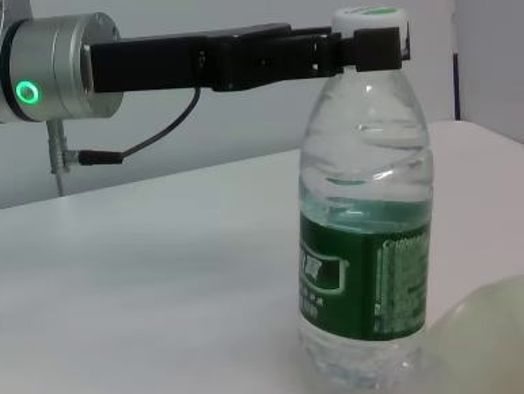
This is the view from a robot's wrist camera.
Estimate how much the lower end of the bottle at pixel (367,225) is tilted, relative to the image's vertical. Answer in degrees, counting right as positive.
-3
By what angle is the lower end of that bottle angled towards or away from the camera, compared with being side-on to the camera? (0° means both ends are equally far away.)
18 deg away from the camera.
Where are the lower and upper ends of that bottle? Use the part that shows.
(360,392) and (374,67)
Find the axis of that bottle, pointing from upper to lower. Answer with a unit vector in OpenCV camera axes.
x=-0.04, y=0.96, z=0.27
